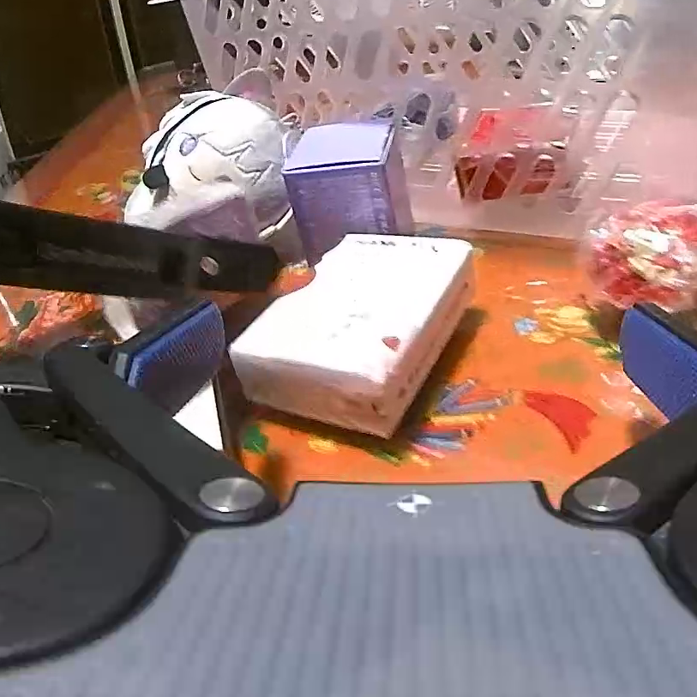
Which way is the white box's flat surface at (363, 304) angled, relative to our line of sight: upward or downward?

upward

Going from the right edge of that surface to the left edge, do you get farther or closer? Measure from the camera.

farther

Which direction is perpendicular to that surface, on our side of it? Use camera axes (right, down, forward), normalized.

x=-0.18, y=-0.77, z=-0.62

